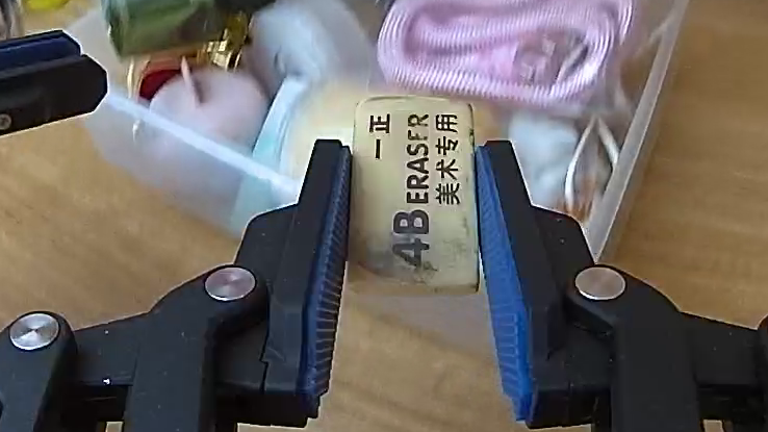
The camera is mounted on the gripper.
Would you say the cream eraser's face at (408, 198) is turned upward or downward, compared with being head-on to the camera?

upward

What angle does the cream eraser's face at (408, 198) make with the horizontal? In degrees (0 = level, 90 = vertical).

17 deg

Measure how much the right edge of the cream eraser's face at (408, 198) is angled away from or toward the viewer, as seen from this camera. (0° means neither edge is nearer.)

1 deg toward the viewer

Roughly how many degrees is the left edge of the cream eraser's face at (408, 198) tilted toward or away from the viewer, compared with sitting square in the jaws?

2 deg away from the viewer

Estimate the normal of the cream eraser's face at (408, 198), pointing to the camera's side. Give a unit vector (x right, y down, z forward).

(-0.06, -0.35, -0.94)

